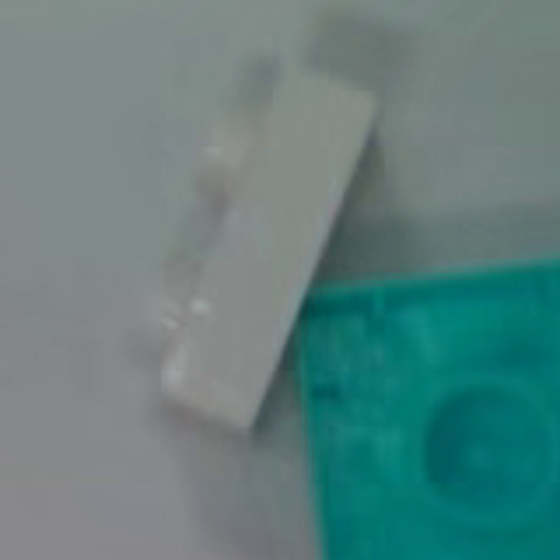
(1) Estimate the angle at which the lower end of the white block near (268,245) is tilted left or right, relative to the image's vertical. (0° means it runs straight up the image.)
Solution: Left by 23 deg.
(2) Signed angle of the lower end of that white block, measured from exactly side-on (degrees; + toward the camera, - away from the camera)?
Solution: 10
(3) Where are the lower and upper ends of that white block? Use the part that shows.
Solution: (197,413) and (337,82)
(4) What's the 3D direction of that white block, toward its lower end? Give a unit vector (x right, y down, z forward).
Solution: x=-0.38, y=0.91, z=-0.16
